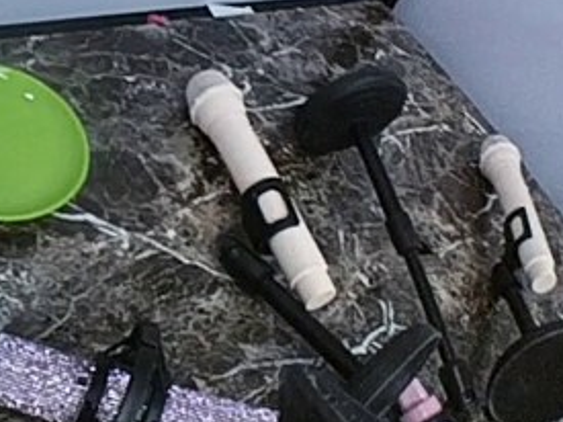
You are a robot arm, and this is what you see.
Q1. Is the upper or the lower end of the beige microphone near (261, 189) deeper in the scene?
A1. the upper end

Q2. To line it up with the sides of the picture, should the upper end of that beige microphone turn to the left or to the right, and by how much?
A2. turn it 27 deg to the right

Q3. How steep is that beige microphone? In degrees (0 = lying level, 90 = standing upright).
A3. 4 deg

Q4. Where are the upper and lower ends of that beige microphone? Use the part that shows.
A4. (200, 72) and (319, 307)

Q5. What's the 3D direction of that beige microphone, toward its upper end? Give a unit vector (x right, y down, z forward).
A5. x=-0.41, y=-0.78, z=0.47

